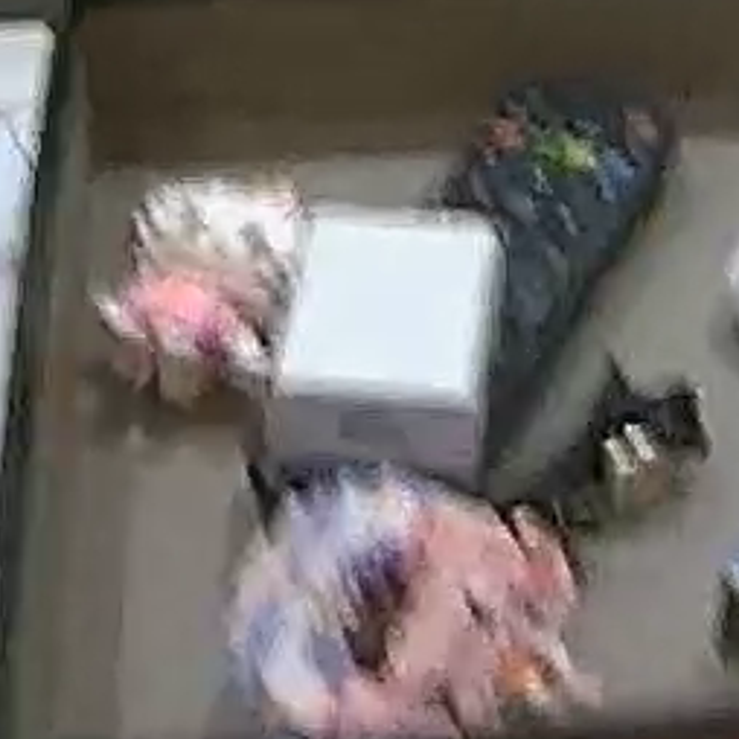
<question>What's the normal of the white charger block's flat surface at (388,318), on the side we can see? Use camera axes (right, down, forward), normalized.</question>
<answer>x=-0.04, y=-0.70, z=-0.72</answer>
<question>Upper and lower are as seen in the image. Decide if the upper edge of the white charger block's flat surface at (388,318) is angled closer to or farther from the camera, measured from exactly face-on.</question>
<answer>Farther from the camera.</answer>
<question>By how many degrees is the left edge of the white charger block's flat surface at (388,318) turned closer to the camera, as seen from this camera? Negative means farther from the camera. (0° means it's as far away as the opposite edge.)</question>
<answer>-3</answer>
